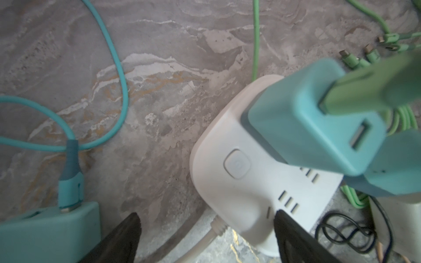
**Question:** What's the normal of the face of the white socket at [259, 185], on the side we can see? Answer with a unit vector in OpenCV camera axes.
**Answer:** x=0.22, y=-0.06, z=-0.97

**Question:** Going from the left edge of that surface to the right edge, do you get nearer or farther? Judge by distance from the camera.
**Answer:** Farther.

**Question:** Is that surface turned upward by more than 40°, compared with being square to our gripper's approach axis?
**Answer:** No.

